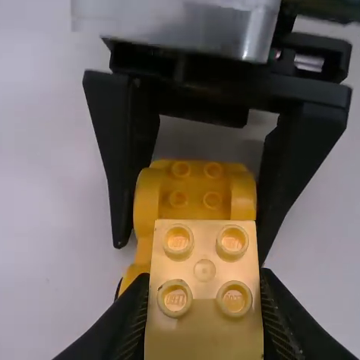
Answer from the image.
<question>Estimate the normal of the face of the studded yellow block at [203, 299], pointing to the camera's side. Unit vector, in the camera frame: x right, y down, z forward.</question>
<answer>x=-0.07, y=-0.45, z=-0.89</answer>
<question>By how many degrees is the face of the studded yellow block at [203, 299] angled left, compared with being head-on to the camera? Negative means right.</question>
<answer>0</answer>
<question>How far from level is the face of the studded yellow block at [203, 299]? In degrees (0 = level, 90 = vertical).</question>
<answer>2°.</answer>
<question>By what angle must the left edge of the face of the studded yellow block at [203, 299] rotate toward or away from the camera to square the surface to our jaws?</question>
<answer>Turn it away from the camera by 1°.</answer>
